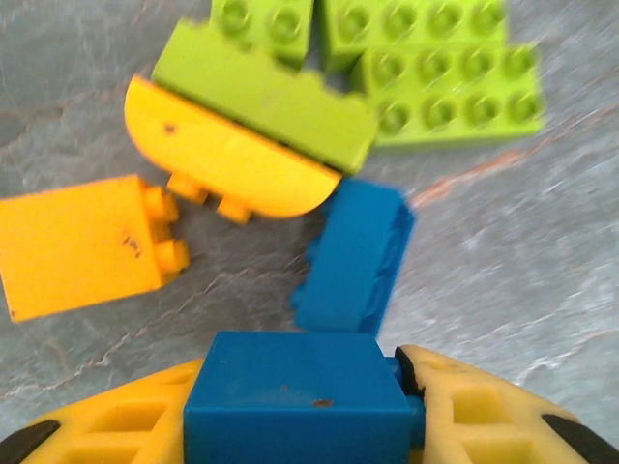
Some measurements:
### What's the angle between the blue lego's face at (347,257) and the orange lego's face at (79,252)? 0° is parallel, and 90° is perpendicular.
22 degrees.

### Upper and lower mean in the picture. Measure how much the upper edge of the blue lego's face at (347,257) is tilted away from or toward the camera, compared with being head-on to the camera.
6 degrees away.

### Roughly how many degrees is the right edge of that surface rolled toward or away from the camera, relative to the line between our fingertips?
9 degrees toward.

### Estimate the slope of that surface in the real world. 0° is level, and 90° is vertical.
21 degrees.

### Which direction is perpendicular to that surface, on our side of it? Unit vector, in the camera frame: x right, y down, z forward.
(-0.18, -0.16, -0.97)

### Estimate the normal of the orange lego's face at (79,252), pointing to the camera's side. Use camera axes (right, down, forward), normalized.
(0.18, -0.01, -0.98)

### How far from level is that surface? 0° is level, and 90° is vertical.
1 degree.

